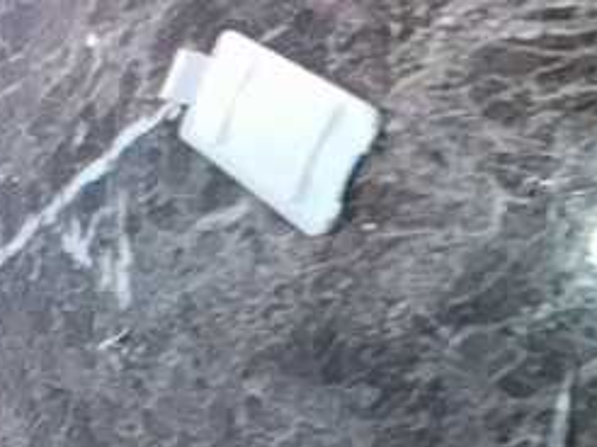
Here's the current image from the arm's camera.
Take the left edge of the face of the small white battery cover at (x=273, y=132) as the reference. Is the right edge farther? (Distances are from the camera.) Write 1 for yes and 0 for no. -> 0
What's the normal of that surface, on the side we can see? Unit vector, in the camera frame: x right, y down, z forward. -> [-0.75, -0.09, -0.66]
